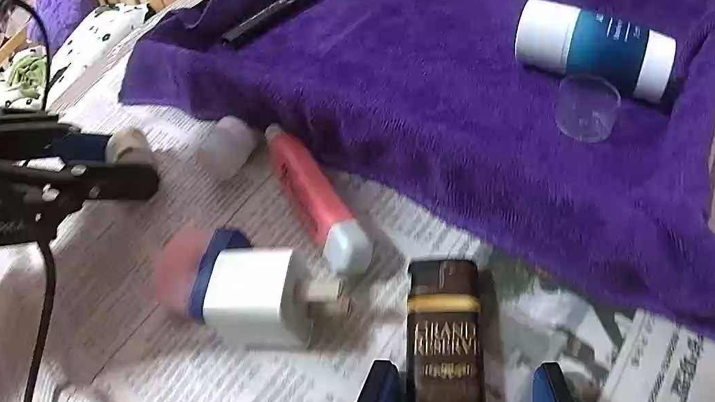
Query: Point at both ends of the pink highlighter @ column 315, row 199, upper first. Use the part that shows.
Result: column 270, row 125 and column 362, row 272
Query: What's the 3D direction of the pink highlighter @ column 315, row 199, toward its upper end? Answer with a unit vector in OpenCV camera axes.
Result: x=-0.46, y=-0.62, z=0.64
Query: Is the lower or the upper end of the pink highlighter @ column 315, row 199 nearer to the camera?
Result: lower
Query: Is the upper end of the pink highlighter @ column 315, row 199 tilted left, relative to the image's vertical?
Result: yes
